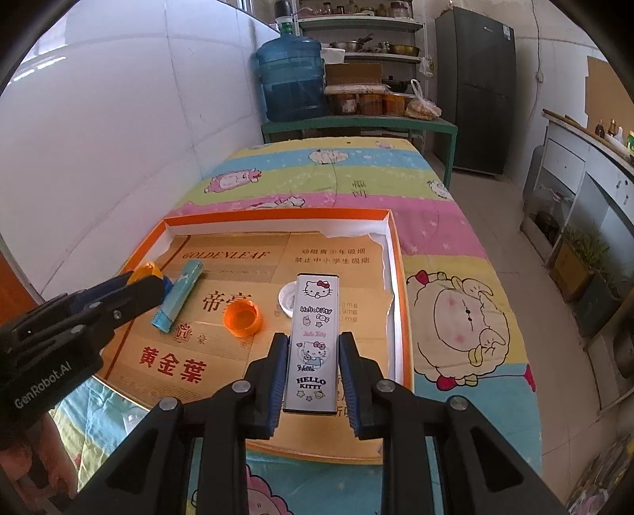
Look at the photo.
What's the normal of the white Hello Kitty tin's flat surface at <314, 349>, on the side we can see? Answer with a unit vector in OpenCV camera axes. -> (0.04, -0.64, -0.77)
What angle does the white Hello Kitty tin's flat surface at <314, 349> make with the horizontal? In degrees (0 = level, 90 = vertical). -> 11°.
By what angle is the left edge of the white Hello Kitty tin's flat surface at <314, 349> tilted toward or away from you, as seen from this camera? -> 2° toward.
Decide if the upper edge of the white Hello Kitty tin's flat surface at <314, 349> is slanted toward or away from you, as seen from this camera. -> Away.
